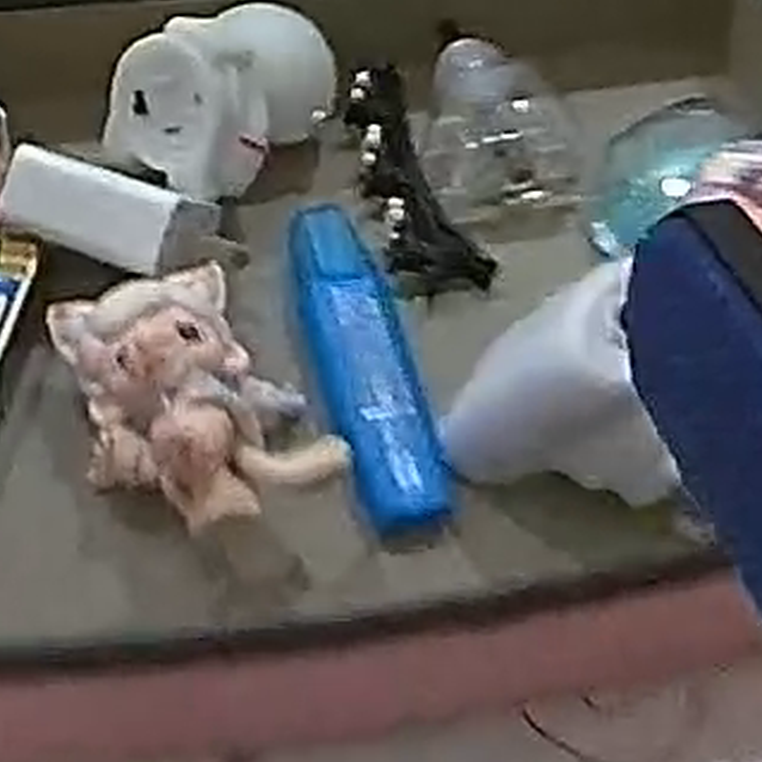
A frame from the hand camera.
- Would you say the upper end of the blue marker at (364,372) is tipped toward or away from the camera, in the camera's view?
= away
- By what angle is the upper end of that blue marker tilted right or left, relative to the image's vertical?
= left by 19°
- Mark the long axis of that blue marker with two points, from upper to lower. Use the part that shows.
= (307,206) and (420,538)
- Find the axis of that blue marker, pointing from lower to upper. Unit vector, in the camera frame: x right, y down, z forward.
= (-0.29, -0.81, 0.51)
